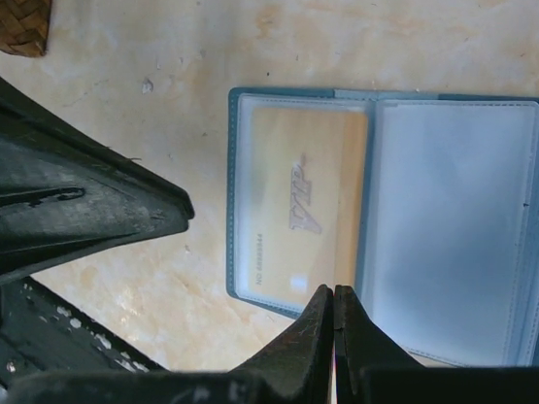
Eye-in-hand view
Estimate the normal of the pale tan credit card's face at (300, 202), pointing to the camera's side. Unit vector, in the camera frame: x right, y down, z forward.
[-0.65, 0.10, -0.75]
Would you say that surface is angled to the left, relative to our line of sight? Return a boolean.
True
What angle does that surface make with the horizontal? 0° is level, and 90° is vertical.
3 degrees.
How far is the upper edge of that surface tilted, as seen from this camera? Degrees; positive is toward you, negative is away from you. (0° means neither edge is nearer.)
7
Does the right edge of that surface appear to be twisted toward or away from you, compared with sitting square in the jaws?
Toward.
